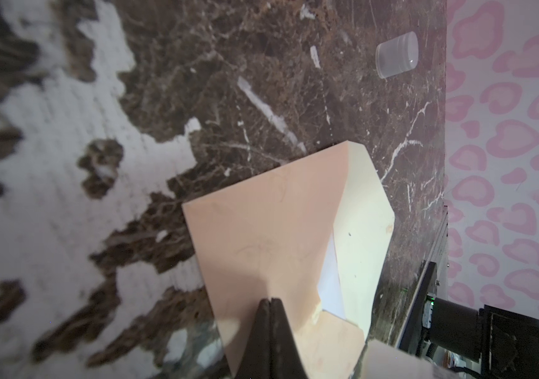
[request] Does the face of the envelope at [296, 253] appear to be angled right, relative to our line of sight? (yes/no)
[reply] Yes.
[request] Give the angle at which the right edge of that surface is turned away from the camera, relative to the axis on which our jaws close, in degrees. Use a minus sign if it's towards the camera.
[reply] 43
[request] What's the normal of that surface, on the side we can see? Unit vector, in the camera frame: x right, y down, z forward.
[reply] (0.69, 0.05, -0.72)
